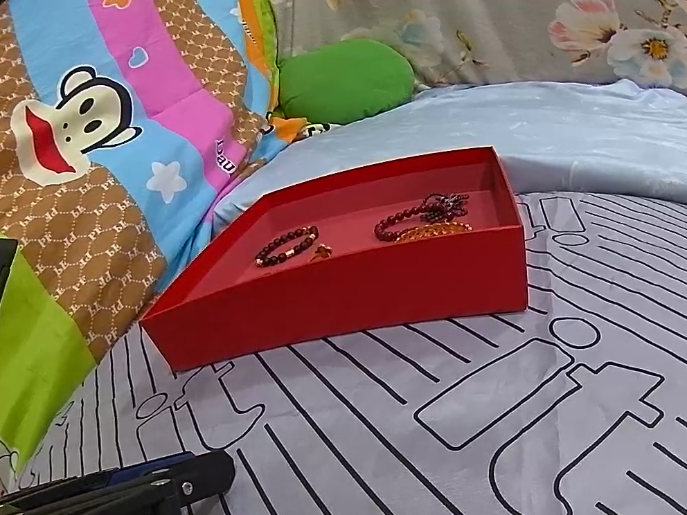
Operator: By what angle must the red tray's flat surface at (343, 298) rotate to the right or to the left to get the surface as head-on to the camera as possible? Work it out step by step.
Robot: Normal (right, down, forward): (-0.19, 0.48, -0.86)
Result: turn it right by 13°
